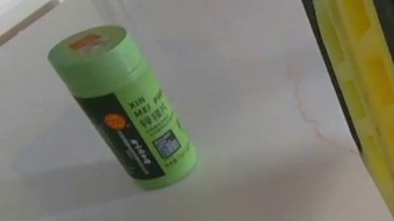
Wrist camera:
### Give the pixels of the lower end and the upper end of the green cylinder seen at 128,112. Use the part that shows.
172,183 and 79,32

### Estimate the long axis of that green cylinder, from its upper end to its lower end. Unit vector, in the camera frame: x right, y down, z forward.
[0.37, 0.80, 0.47]

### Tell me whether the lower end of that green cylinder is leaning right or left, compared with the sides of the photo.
right

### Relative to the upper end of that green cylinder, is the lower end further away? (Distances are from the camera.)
yes

